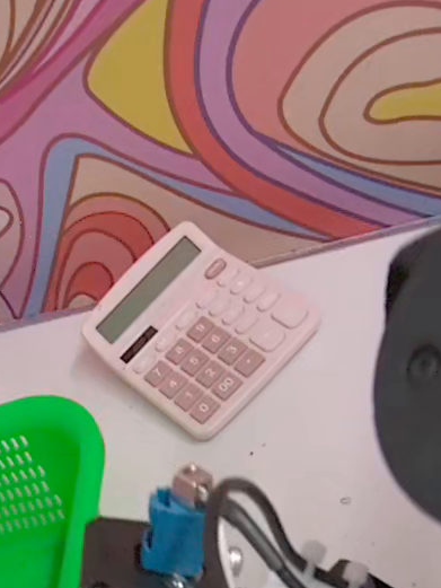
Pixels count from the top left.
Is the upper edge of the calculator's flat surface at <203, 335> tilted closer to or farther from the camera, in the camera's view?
Farther
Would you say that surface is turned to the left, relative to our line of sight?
Yes
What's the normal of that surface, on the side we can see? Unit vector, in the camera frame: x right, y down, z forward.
(-0.25, -0.65, -0.71)
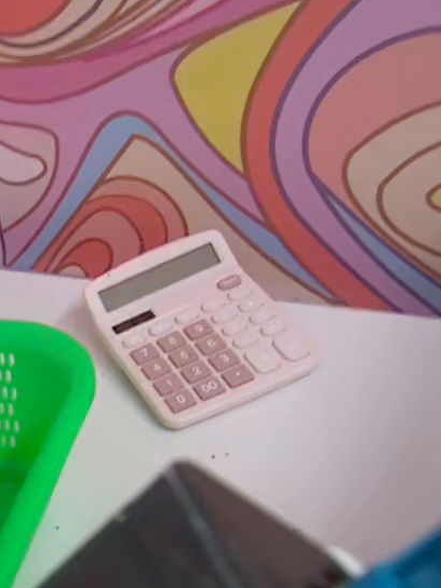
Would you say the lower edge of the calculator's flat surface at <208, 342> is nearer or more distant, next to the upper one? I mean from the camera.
Nearer
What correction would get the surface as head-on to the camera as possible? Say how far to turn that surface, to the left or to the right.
Turn it left by 6 degrees
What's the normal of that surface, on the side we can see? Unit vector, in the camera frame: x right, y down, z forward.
(0.07, -0.73, -0.67)
